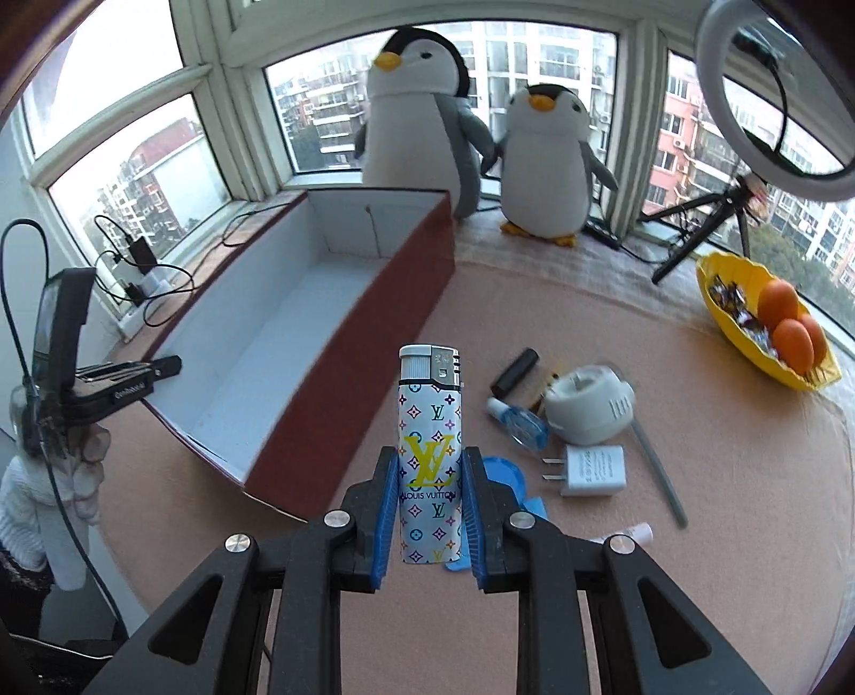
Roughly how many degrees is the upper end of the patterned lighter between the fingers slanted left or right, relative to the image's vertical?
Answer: 1° left.
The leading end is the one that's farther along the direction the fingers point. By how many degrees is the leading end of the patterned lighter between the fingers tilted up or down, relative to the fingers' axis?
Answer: 65° up.
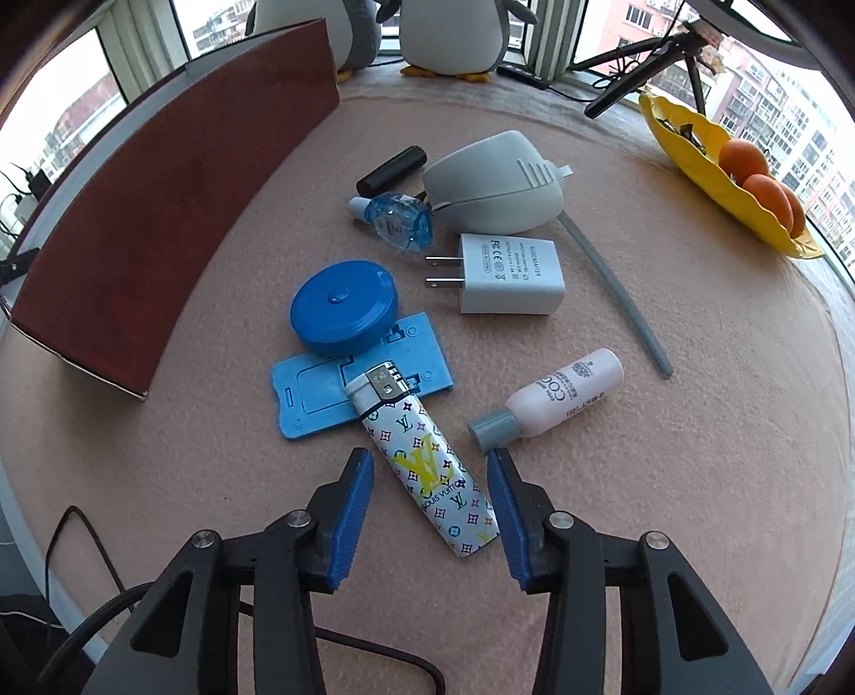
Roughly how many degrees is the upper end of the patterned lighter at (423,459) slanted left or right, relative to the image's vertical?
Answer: 35° left.
